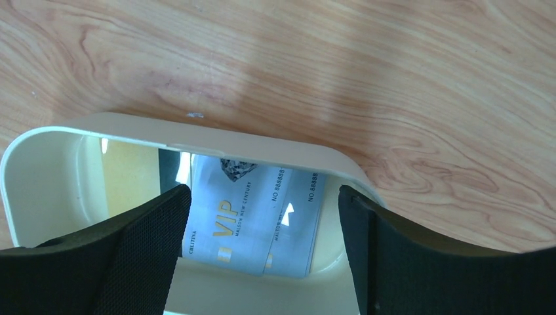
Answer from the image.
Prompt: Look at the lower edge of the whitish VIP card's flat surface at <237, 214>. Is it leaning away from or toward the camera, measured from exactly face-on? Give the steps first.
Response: Normal (right, down, forward): [-0.06, 0.33, -0.94]
Result: away

